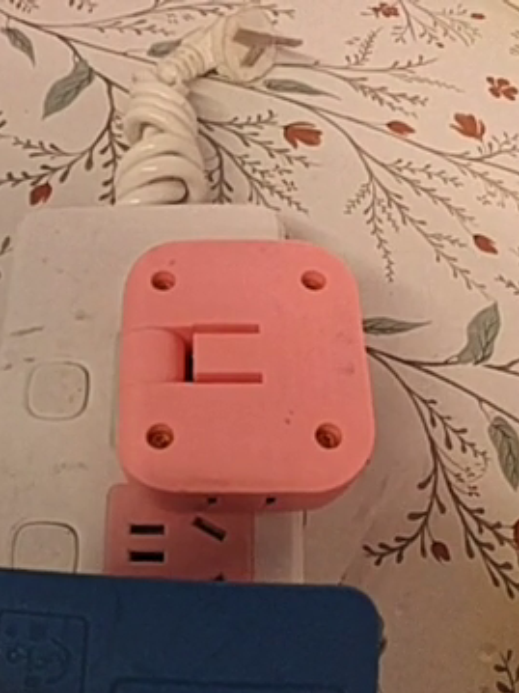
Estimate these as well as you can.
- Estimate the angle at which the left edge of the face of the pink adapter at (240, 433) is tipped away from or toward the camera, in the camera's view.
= 2 degrees toward
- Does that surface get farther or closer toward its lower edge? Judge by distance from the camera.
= closer
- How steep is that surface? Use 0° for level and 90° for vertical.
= 1 degree
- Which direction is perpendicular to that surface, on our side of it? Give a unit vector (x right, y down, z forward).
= [0.06, -0.48, -0.87]
